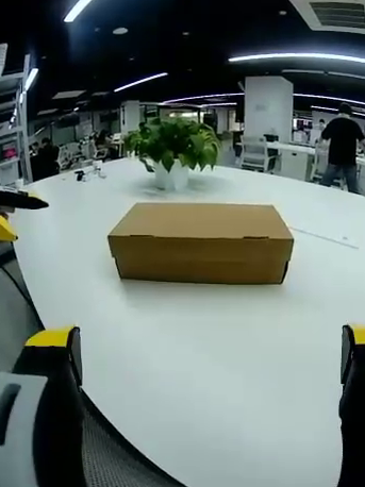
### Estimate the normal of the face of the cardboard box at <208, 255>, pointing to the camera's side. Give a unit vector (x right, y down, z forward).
[-0.14, 0.52, -0.84]

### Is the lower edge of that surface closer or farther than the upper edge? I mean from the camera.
farther

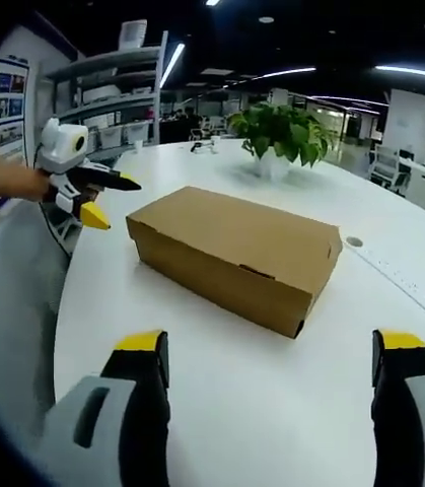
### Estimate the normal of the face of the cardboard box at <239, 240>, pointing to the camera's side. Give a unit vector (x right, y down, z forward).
[-0.05, -0.82, -0.56]

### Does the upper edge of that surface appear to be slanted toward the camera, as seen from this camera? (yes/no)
no

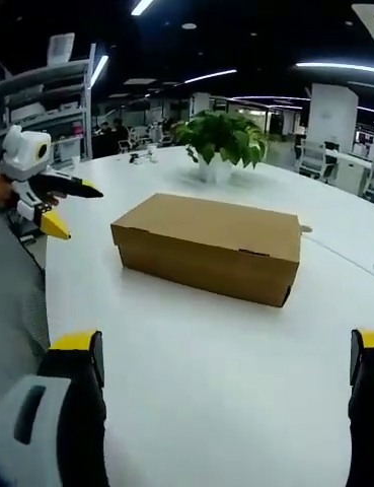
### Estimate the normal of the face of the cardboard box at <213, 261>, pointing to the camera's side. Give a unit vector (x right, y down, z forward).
[-0.41, 0.53, -0.74]

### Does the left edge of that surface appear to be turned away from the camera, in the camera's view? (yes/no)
yes

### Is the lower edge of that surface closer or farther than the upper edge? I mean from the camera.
farther

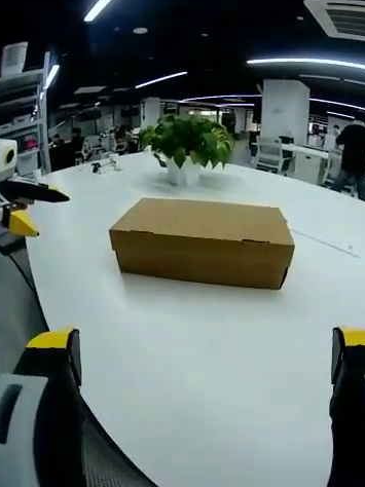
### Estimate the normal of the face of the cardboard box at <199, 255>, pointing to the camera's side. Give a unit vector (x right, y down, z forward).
[-0.23, 0.55, -0.81]

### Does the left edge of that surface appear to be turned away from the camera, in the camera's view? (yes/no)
yes

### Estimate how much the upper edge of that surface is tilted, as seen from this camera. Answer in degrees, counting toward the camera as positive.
37

